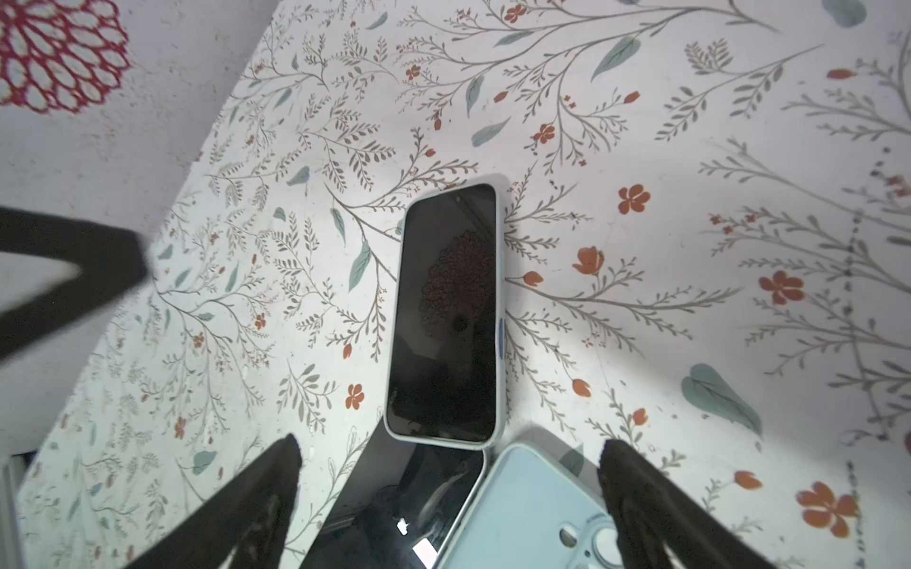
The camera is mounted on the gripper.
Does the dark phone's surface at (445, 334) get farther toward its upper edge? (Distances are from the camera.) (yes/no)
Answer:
yes
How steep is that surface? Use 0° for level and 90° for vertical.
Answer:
3 degrees
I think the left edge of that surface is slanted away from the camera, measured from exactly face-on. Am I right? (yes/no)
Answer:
yes
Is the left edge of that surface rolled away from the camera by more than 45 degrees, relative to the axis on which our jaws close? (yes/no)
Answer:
no
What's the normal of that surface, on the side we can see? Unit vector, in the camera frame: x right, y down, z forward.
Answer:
(-0.44, -0.27, -0.86)
